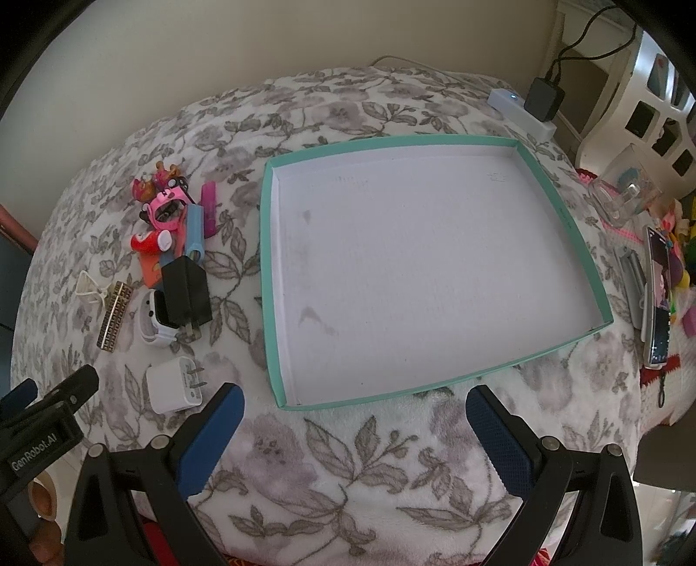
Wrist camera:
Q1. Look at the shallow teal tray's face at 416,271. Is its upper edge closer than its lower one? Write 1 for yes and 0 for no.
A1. 0

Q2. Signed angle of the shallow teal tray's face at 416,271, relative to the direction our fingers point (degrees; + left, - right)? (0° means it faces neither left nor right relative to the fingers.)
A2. 5

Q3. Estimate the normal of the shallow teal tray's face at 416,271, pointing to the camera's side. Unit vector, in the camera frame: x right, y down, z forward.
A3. [-0.09, -0.39, -0.92]

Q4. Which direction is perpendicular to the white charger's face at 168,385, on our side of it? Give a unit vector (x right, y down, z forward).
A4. [-0.05, -0.38, -0.92]

